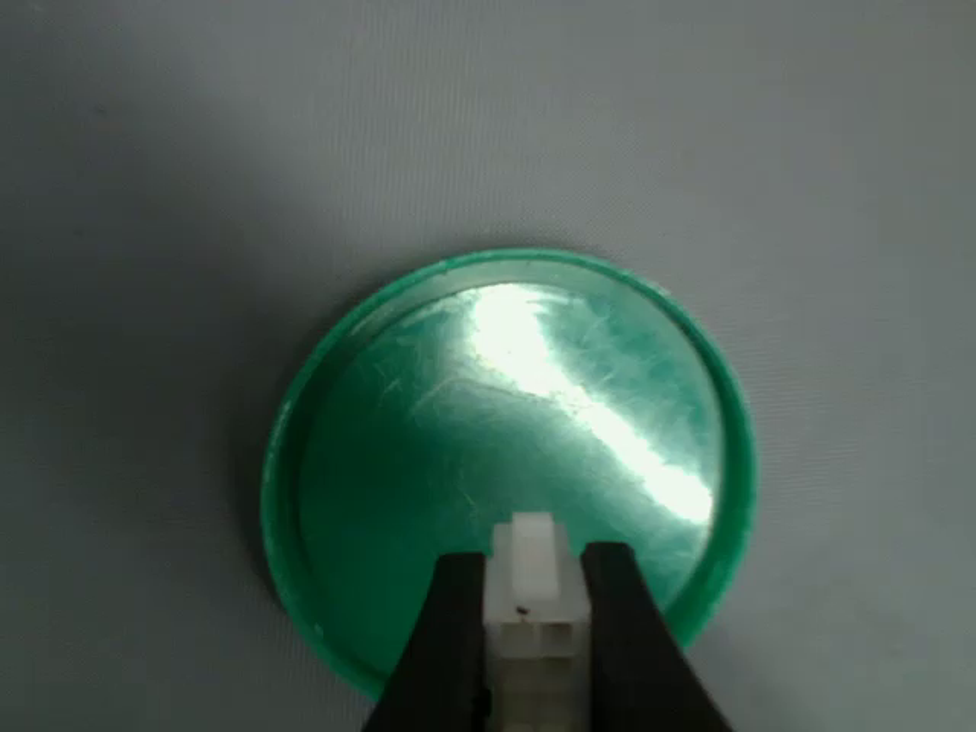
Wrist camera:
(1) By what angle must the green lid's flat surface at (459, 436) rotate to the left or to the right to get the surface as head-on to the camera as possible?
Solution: Turn it 6 degrees left.
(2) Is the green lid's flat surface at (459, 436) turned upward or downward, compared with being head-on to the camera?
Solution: Down.
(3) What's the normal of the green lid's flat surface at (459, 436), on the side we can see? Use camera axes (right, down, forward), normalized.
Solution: (0.12, 0.21, -0.97)
